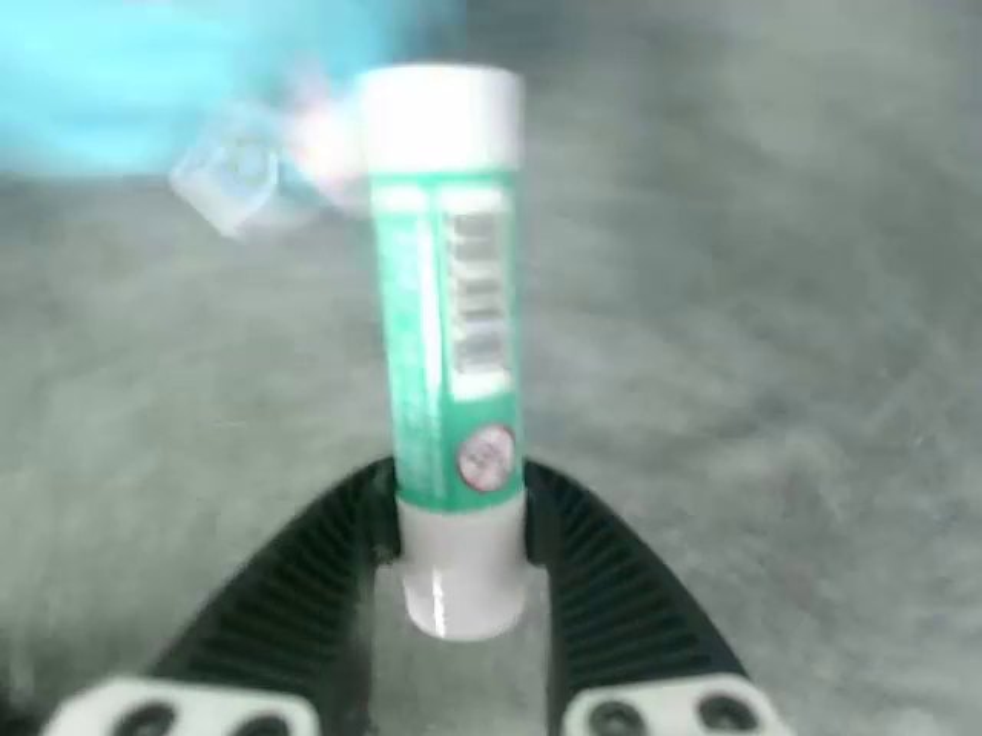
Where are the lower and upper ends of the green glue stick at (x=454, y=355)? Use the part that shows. (x=475, y=639) and (x=432, y=64)
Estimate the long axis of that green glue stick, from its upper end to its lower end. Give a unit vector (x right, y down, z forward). [0.05, 0.95, 0.29]
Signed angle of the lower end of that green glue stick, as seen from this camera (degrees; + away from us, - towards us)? 19
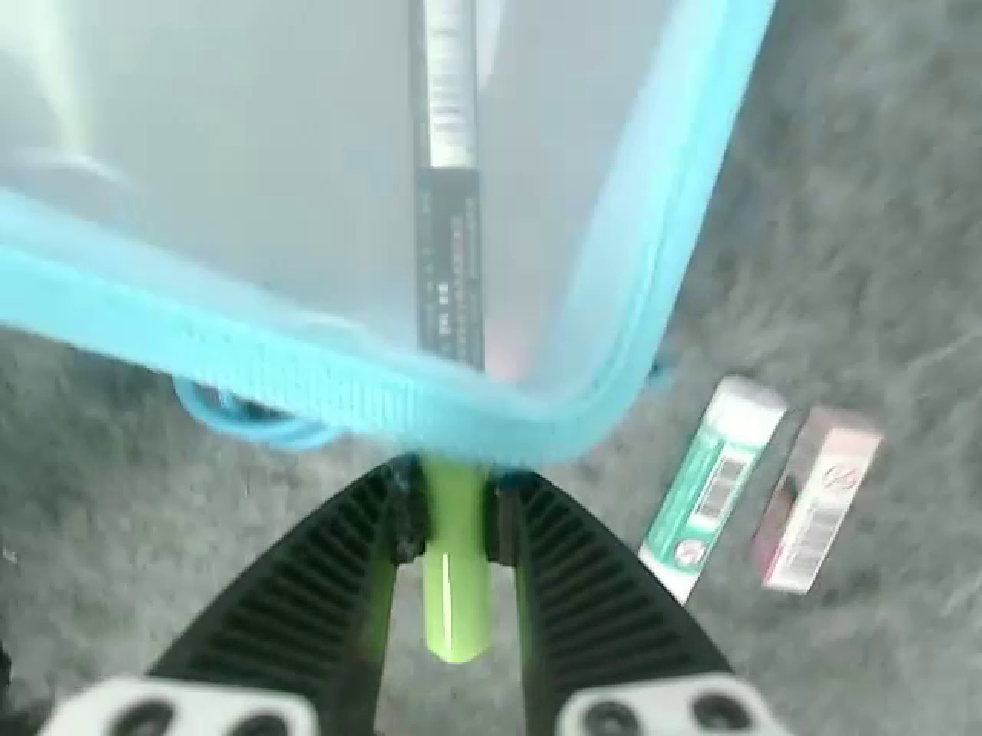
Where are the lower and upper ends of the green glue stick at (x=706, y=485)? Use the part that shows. (x=658, y=589) and (x=755, y=382)
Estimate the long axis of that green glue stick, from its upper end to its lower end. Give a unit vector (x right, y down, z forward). [-0.27, 0.89, 0.37]
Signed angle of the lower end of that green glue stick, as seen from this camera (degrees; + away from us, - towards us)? 25
